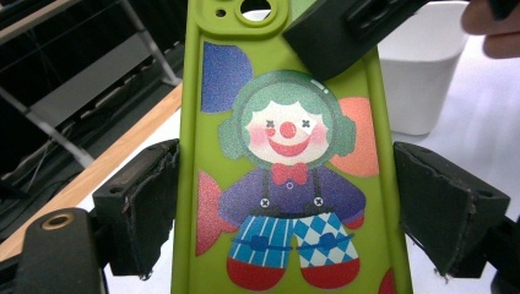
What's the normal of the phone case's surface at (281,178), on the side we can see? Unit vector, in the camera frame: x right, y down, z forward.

(0.01, -0.22, -0.97)

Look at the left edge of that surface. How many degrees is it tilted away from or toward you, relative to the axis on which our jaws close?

0°

